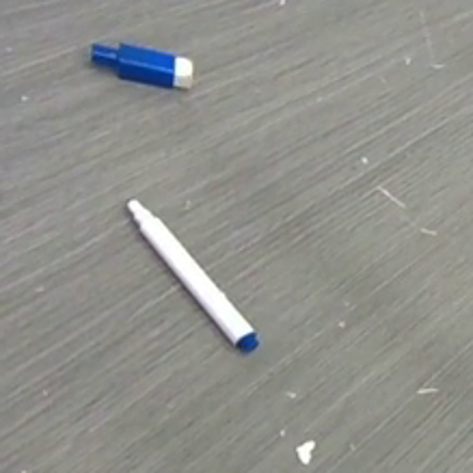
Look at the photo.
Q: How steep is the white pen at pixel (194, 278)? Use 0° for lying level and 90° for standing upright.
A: 2°
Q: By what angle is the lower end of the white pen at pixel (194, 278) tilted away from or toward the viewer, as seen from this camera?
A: toward the viewer by 25°
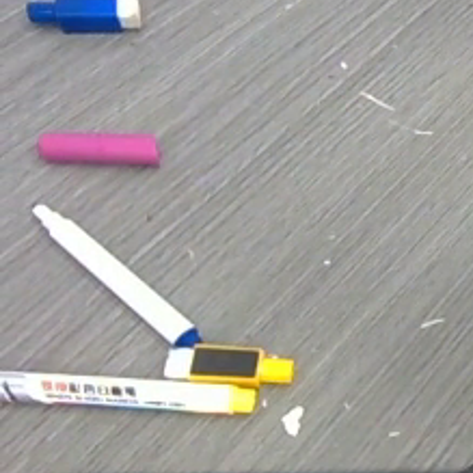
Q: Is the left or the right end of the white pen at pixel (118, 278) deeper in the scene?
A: the left end
